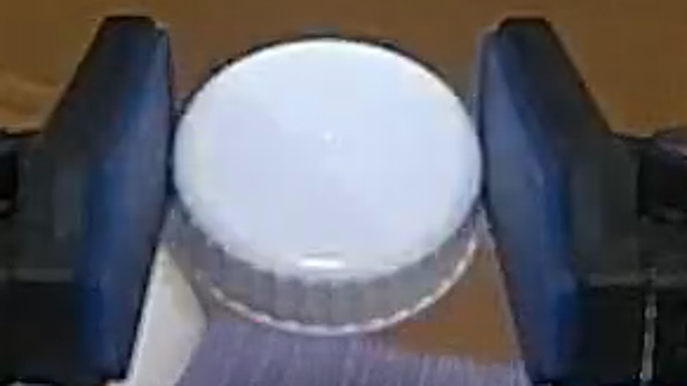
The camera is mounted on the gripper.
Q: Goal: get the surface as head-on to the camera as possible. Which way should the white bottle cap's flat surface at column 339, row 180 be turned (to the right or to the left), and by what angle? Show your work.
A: Normal (right, down, forward): [0.05, -0.41, -0.91]
Result: turn it 3 degrees left
